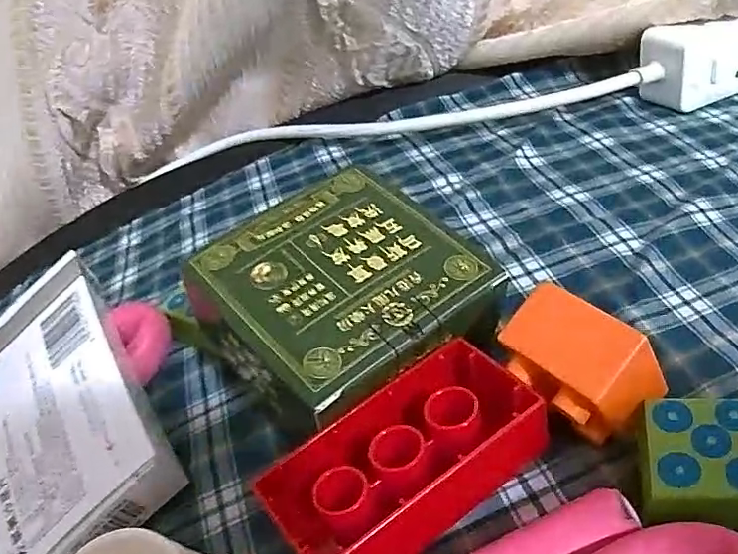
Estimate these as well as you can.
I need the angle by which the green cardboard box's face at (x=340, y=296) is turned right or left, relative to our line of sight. Left by 4 deg
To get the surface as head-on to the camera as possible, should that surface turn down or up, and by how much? Turn it down by 41 deg
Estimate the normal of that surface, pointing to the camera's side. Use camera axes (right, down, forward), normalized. x=-0.01, y=-0.68, z=-0.74
